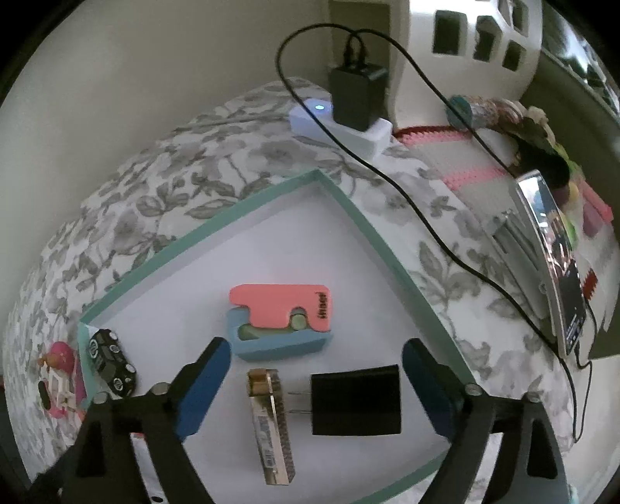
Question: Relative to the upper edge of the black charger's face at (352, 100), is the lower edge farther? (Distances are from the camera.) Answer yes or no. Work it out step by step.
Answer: Normal (right, down, forward): (-0.52, 0.80, -0.31)
Result: yes

